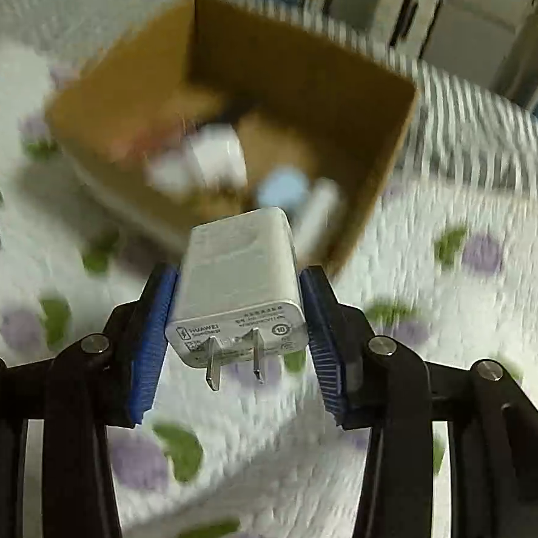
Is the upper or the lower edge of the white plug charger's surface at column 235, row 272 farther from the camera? The upper edge.
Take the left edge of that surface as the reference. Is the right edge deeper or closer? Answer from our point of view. Closer.
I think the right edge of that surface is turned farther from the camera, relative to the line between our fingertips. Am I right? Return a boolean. False
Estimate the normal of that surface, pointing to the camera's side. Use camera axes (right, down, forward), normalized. [-0.19, -0.76, -0.63]
